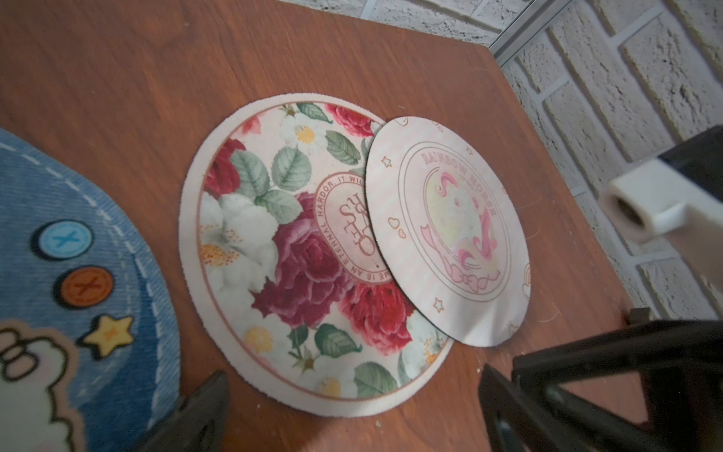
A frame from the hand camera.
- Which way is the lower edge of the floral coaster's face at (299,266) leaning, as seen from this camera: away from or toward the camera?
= toward
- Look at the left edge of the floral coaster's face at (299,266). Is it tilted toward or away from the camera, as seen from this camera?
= toward
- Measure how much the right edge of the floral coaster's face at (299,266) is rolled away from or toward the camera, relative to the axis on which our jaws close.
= 29° away
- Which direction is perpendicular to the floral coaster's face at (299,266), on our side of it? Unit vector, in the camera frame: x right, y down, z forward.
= [0.50, -0.36, -0.79]
